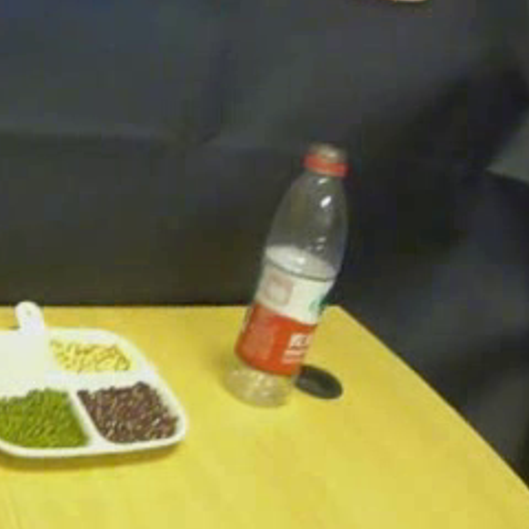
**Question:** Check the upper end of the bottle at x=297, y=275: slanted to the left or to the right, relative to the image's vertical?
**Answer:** right

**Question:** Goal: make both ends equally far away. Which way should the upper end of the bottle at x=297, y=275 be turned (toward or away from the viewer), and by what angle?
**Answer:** turn it away from the viewer by 9 degrees

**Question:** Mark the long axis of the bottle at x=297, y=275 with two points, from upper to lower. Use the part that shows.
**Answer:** x=330, y=145 and x=250, y=402

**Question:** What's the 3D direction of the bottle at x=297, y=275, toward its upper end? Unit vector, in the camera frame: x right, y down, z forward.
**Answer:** [0.29, -0.95, -0.14]

